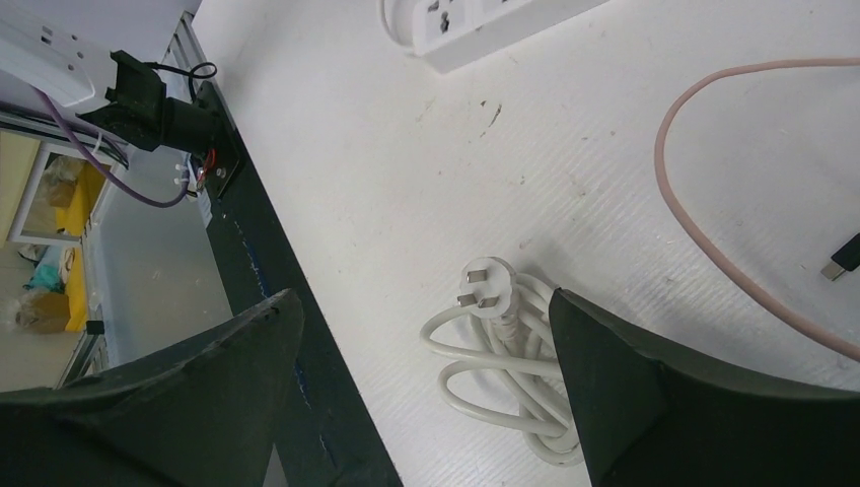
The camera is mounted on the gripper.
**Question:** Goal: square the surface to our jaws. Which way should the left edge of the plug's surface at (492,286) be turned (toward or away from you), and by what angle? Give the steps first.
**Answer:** Normal (right, down, forward): (-0.56, -0.04, -0.83)
Line between the fingertips: (1.00, 0.00, -0.01)
Result: turn it 34° toward me

